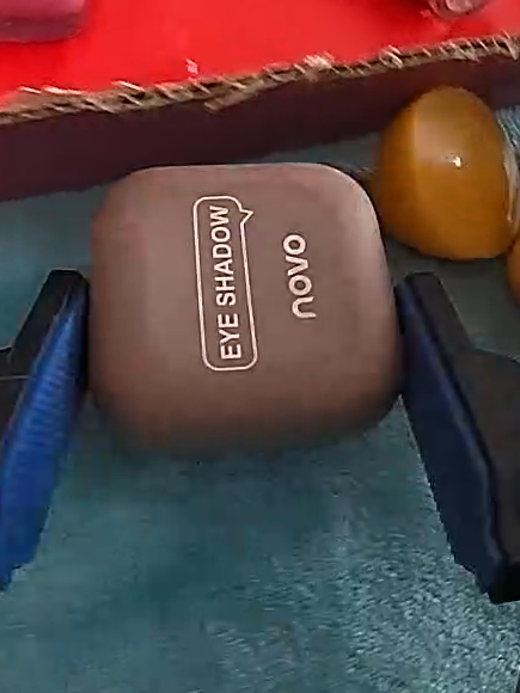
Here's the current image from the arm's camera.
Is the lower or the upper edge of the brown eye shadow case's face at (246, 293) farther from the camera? the upper edge
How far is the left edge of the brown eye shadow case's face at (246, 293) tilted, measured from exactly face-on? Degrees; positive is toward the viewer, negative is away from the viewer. 5
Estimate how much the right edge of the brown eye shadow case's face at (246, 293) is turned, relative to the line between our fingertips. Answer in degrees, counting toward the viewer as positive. -3
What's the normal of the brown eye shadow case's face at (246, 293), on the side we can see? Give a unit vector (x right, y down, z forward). x=0.10, y=-0.36, z=-0.93
